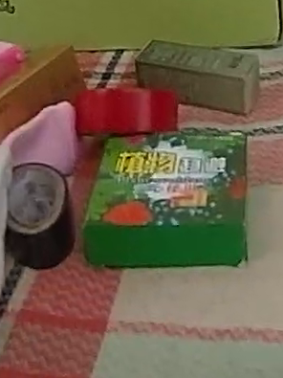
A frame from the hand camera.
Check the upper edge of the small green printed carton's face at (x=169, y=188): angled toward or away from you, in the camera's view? away
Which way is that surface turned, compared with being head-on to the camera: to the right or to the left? left
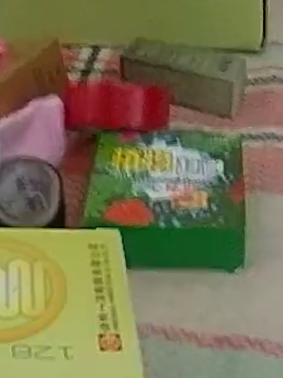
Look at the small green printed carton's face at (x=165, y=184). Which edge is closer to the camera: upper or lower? lower
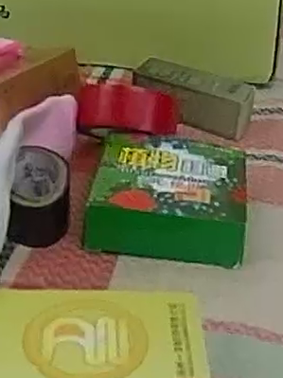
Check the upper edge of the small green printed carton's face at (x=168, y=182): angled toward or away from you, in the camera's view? away
